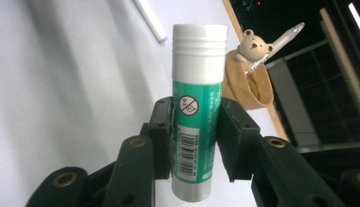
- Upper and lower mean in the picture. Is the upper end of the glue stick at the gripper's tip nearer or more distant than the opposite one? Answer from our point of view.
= nearer
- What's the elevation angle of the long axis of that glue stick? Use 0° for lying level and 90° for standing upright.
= 30°
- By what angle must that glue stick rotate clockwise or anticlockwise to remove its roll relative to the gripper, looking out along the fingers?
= 0°
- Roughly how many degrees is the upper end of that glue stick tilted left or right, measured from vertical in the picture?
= right by 2°
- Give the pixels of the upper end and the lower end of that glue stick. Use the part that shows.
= (200,24) and (193,202)
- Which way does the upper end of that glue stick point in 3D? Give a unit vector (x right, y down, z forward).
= [0.01, -0.95, -0.31]
